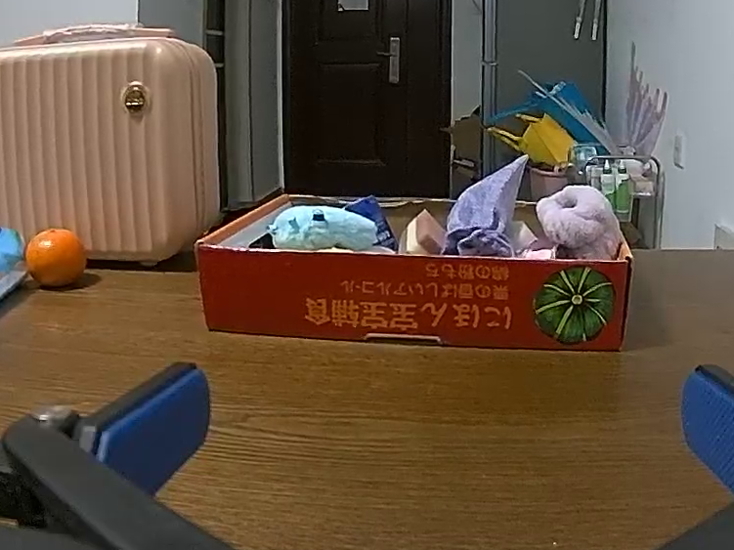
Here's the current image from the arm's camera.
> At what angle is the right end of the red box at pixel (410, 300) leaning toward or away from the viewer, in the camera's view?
toward by 10°
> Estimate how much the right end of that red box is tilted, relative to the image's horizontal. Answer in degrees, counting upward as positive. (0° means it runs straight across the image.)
-5
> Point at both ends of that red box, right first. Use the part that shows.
(628, 315) and (193, 278)
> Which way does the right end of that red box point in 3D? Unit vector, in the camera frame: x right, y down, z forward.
(0.97, 0.08, -0.22)
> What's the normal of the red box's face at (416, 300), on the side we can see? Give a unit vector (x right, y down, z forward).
(-0.21, 0.33, -0.92)
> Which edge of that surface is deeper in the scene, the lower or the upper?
lower
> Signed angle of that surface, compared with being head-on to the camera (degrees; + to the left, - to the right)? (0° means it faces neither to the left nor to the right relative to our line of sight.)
9
